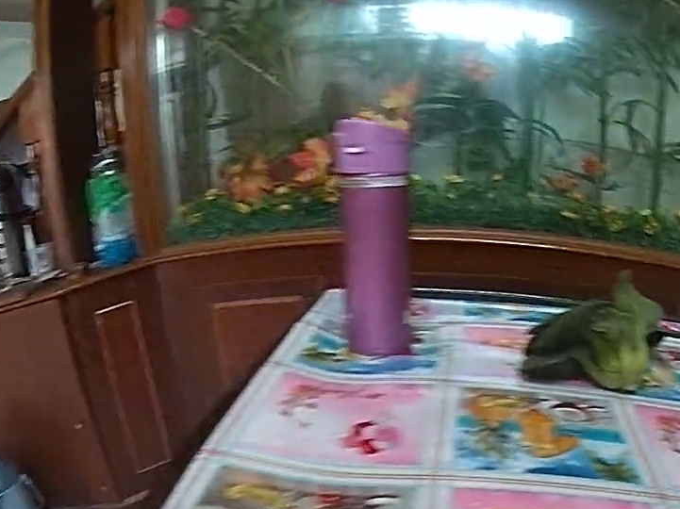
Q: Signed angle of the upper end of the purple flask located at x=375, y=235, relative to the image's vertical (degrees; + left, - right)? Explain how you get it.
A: Ends: upper x=368, y=115; lower x=383, y=357
Result: 4
